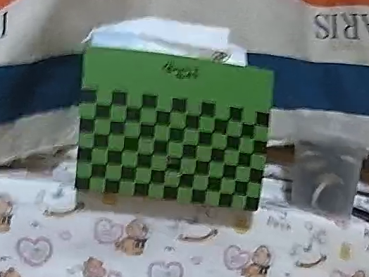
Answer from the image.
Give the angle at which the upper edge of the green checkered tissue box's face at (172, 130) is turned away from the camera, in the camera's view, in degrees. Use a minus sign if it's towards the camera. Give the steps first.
Normal (right, down, forward): [0.18, 0.04, -0.98]
Result: -2
